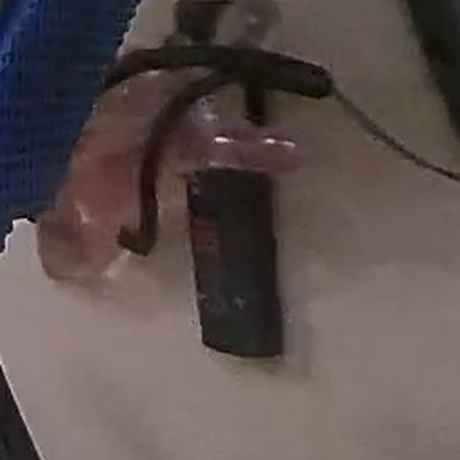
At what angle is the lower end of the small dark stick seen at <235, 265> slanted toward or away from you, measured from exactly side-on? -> Away from me by 18°
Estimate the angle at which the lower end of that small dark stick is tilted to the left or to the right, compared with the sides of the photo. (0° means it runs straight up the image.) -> To the right by 6°
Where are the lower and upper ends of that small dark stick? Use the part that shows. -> <247, 361> and <226, 167>
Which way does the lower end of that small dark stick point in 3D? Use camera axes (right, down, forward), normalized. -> x=0.05, y=0.96, z=0.28
